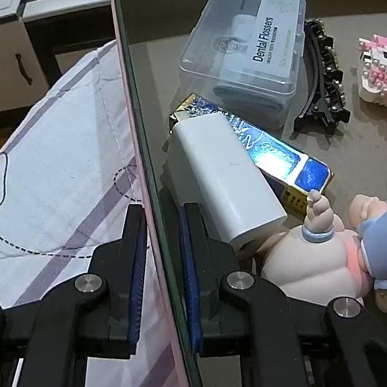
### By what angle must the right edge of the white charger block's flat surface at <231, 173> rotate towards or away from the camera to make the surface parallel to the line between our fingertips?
turn it 1 degree away from the camera

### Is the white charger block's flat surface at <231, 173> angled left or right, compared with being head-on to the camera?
right

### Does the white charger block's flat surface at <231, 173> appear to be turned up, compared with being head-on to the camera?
yep

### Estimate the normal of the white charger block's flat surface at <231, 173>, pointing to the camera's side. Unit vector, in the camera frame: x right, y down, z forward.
[0.09, -0.51, -0.86]

